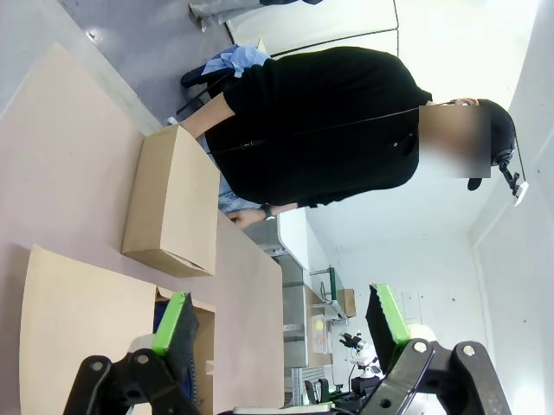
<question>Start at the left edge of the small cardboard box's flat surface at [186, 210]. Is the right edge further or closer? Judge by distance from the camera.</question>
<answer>Further.</answer>
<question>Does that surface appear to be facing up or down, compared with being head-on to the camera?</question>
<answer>Up.</answer>
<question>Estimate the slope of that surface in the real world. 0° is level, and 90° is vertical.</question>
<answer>1°.</answer>
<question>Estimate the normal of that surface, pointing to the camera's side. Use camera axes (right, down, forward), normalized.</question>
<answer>(0.95, -0.16, -0.27)</answer>
